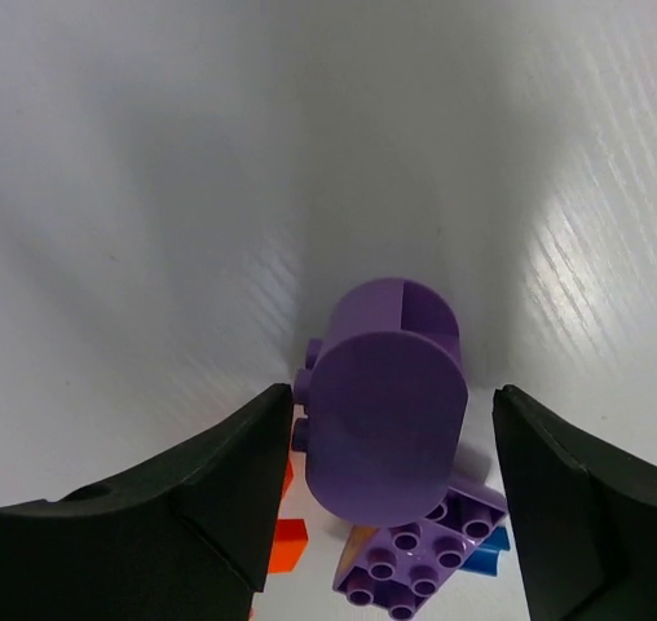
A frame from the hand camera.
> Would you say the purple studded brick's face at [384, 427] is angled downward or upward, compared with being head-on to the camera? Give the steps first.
Normal (right, down, forward): (-0.12, 0.40, -0.91)
Result: Down
